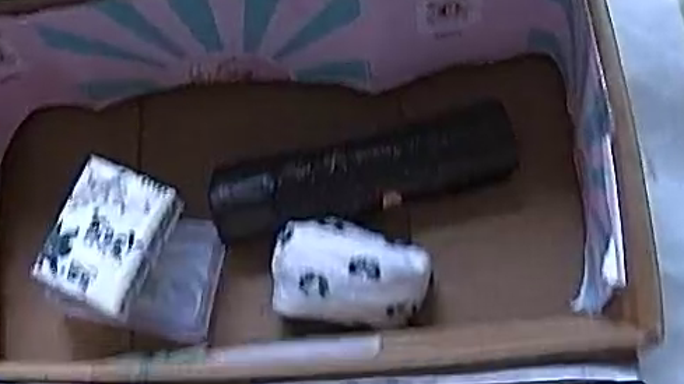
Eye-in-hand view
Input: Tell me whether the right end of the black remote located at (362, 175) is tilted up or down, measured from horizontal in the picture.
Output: Up.
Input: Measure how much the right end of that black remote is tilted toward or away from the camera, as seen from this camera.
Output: Toward the camera by 2°.
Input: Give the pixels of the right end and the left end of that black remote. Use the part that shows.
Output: (517, 141) and (207, 209)
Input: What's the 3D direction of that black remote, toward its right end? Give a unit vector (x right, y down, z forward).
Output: x=0.98, y=-0.21, z=-0.06
